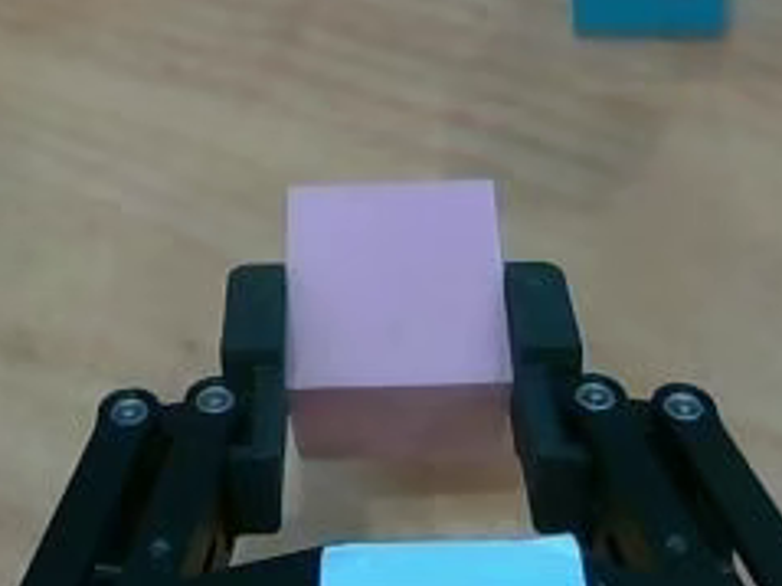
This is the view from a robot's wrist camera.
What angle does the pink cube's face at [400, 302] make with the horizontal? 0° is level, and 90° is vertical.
7°
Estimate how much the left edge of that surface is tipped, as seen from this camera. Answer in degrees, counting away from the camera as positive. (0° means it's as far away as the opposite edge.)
0
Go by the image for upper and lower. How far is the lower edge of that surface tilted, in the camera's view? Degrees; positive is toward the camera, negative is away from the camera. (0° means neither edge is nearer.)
25
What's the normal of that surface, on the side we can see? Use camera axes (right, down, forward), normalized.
[-0.01, -0.42, -0.91]
